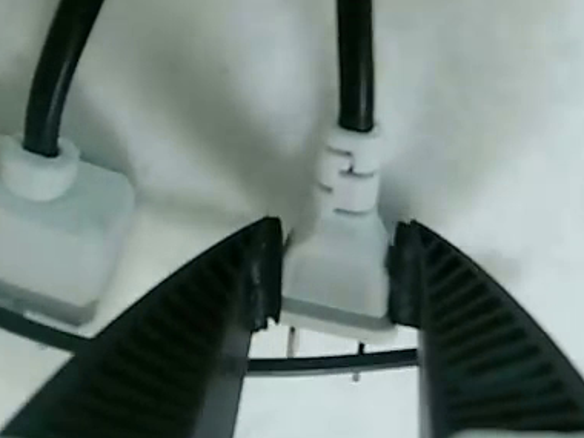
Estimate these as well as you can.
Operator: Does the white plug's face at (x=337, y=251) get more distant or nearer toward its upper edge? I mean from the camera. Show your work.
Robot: Normal (right, down, forward): x=-0.21, y=0.45, z=-0.87
Result: Nearer
